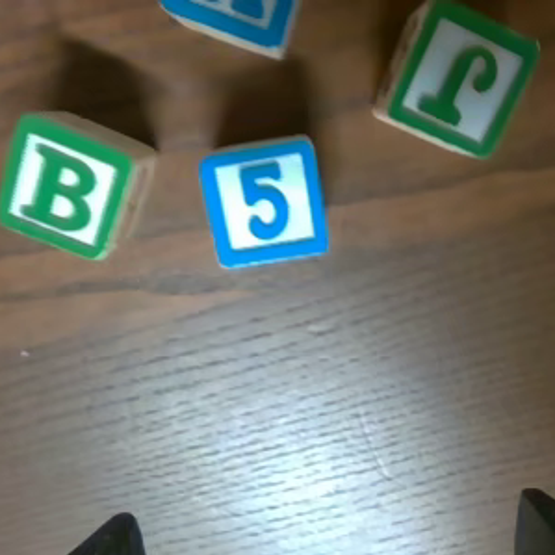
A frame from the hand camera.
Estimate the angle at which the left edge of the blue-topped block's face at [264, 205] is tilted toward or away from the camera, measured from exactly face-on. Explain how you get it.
Normal (right, down, forward): x=-0.03, y=0.25, z=-0.97
Result: 3° away
